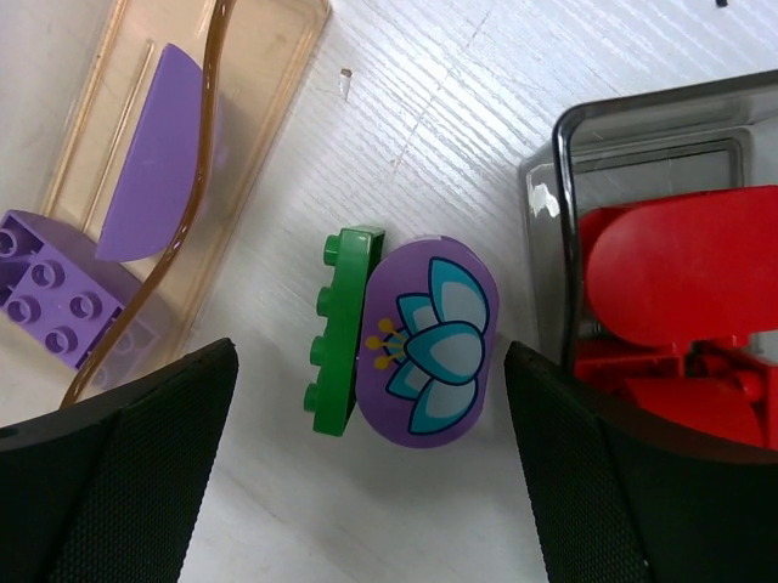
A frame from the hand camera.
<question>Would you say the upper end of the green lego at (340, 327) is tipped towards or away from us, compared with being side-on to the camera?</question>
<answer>Towards</answer>
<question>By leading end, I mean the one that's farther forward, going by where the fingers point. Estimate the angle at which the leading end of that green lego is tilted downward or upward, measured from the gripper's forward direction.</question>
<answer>Up by 49°</answer>
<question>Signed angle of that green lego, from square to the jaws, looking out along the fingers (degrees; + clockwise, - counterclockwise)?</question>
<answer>11</answer>
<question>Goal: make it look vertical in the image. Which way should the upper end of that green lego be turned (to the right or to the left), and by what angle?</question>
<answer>Turn it left by 8°</answer>
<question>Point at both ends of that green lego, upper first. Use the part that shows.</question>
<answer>(354, 224) and (325, 434)</answer>
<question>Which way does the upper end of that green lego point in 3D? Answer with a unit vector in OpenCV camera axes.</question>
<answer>x=0.15, y=-0.98, z=-0.16</answer>
